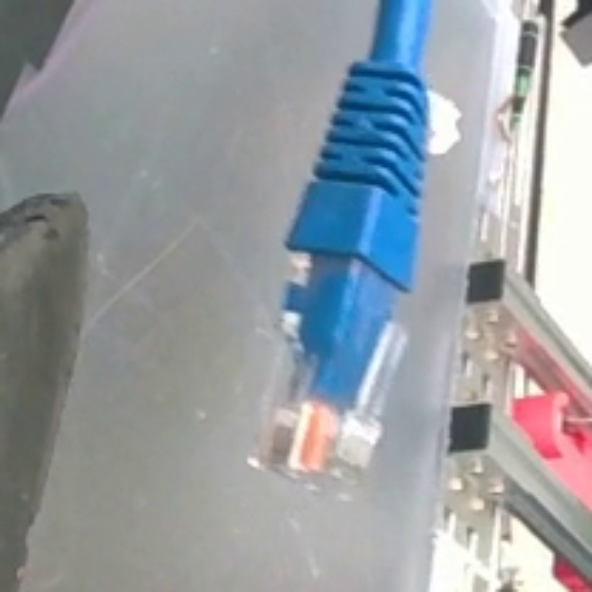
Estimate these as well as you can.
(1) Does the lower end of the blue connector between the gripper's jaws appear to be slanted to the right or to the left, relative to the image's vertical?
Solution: To the left.
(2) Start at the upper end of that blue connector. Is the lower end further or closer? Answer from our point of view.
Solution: Closer.
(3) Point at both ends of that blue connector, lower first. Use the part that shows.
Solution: x=324, y=480 and x=384, y=63
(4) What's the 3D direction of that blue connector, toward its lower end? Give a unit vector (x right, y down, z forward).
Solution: [-0.15, 0.97, -0.17]
